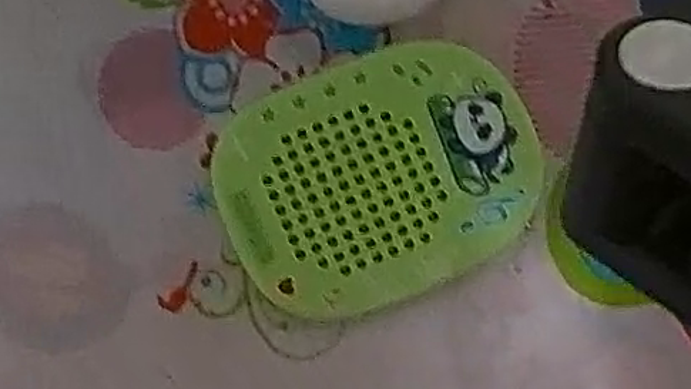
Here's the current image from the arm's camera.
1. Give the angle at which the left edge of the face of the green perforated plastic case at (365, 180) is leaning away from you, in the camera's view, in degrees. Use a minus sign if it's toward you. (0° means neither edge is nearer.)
-4
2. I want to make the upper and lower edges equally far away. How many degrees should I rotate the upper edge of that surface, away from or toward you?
0°
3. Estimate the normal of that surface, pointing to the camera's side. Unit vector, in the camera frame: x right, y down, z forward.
x=0.05, y=0.01, z=-1.00
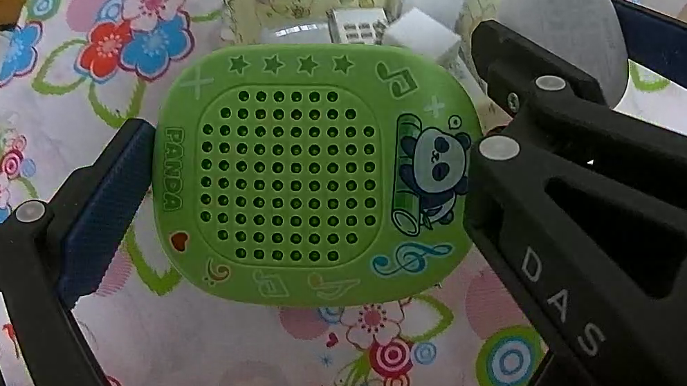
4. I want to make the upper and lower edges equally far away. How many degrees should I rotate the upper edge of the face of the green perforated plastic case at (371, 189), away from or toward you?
turn it 3° away from me
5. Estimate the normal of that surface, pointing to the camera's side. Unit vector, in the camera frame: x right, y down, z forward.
x=0.05, y=0.06, z=-1.00
